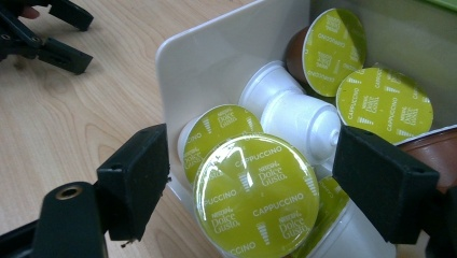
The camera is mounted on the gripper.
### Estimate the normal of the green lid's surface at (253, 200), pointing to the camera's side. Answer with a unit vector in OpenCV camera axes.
[-0.07, -0.29, -0.95]

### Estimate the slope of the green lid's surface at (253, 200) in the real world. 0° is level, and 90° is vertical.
23 degrees

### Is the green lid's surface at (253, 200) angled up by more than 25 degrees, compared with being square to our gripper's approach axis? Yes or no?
Yes

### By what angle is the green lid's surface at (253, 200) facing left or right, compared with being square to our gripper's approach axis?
5 degrees left

